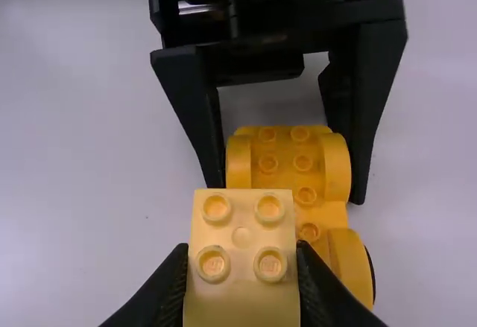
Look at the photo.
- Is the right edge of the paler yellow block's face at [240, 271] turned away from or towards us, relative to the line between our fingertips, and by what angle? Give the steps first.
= Normal (right, down, forward): x=-0.07, y=-0.38, z=-0.92
Line between the fingertips: x=1.00, y=-0.01, z=-0.01
Result: Towards by 3 deg.
